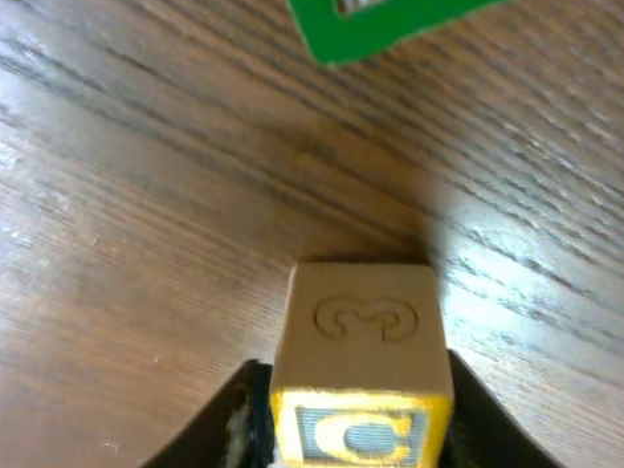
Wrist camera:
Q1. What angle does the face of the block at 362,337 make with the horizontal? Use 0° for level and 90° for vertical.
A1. 87°.

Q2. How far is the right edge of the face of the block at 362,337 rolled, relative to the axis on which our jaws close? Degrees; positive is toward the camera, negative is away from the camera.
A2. 2

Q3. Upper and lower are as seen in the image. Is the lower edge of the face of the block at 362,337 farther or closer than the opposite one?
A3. Closer.

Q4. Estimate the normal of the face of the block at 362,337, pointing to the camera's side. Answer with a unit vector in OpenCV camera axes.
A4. x=-0.07, y=-0.74, z=-0.67

